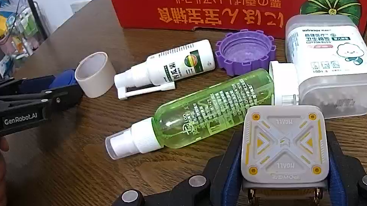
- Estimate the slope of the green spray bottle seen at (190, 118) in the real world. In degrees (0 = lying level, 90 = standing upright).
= 4 deg
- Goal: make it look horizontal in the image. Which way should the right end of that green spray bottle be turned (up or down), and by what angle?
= turn it 24 deg down
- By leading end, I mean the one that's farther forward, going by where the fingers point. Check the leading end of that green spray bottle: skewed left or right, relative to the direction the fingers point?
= right
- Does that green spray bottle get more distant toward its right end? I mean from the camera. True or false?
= false
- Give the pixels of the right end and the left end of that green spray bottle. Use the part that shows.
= (273, 81) and (108, 154)
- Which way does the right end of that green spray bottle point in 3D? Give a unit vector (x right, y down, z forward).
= (0.91, -0.40, -0.12)
